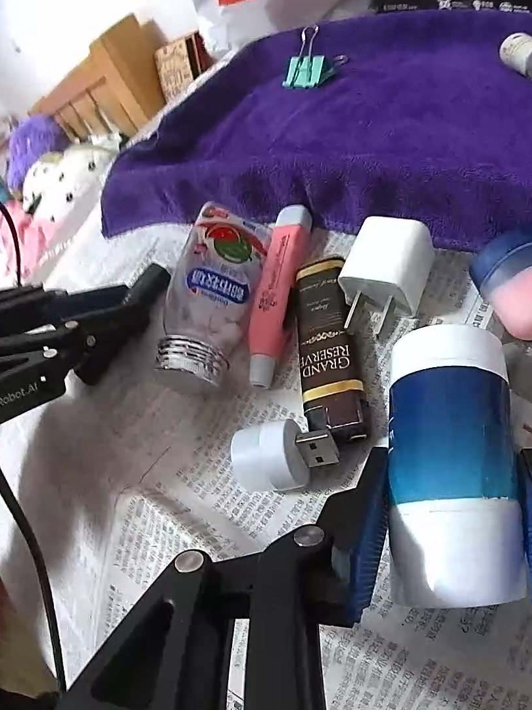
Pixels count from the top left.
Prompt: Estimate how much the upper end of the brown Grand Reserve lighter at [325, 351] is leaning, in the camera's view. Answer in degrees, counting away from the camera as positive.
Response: 32

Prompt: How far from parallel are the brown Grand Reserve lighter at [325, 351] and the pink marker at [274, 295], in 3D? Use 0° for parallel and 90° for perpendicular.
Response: 16°

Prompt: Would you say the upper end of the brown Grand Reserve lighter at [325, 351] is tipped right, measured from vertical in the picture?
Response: No

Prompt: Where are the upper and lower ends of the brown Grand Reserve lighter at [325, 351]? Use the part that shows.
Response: [314, 259] and [340, 442]

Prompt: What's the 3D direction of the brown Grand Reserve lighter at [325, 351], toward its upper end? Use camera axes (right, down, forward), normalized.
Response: (-0.05, -0.86, 0.51)

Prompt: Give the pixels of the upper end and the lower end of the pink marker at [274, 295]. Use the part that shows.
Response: [296, 204] and [258, 387]

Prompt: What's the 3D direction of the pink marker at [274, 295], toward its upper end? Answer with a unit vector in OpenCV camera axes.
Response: (0.15, -0.93, 0.35)

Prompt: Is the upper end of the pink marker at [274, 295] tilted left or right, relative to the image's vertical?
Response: Right

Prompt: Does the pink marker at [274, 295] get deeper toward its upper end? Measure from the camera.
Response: Yes

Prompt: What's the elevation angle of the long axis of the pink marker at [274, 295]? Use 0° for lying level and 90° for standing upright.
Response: 2°

